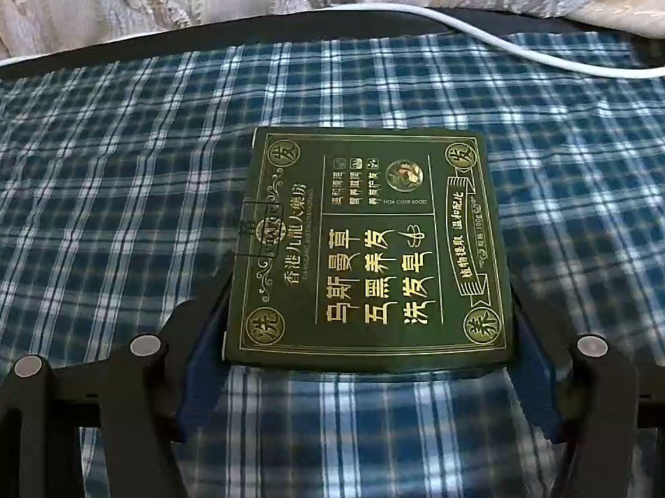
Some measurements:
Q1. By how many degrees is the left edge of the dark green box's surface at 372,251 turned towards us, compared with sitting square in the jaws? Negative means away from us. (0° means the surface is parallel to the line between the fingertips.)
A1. 1

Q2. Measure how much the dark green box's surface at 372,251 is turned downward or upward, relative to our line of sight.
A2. up by 23 degrees

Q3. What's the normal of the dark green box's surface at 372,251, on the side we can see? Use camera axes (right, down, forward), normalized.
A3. x=-0.03, y=-0.39, z=-0.92

